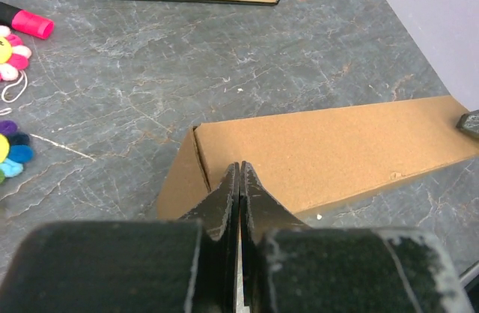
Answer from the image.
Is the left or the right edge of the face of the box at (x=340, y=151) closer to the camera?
left
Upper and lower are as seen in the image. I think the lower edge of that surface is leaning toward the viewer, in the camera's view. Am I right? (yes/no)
yes
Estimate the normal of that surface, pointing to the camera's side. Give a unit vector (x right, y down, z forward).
(0.29, -0.48, -0.83)
